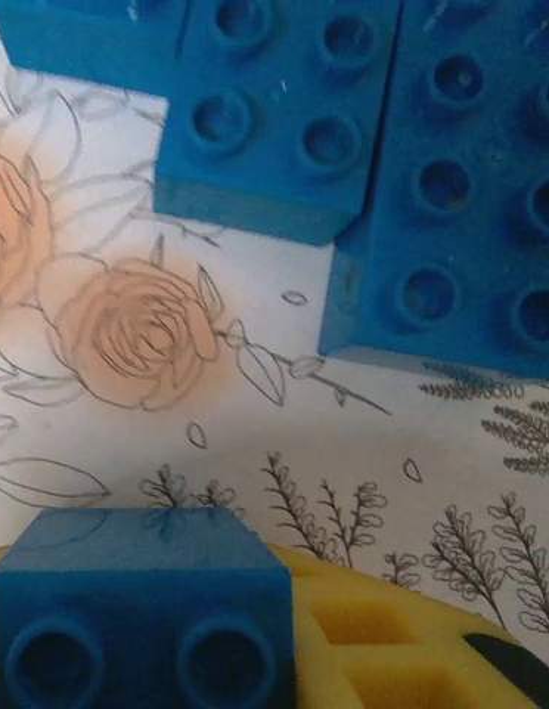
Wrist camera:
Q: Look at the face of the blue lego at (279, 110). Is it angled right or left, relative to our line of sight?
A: right
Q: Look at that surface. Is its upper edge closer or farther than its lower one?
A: farther
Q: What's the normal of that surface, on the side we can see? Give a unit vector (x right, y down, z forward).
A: x=0.20, y=-0.08, z=-0.98
